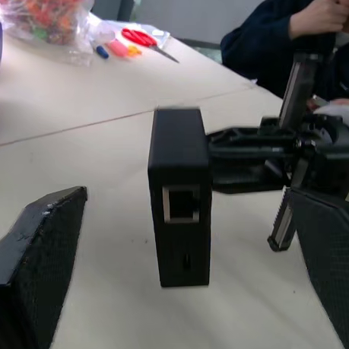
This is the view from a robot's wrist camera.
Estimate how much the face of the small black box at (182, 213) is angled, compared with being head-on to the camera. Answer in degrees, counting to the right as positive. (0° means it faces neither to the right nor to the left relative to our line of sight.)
3

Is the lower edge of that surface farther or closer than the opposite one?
farther

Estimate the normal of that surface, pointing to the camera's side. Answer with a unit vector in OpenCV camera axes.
[0.03, 0.48, -0.88]

